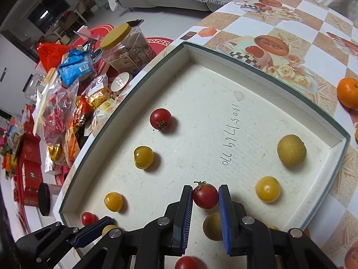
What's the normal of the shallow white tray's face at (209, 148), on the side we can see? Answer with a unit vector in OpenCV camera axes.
[-0.35, -0.35, -0.87]
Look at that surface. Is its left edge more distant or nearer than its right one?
More distant
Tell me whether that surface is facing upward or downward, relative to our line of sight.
Upward
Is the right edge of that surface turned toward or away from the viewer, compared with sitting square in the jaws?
Toward the viewer
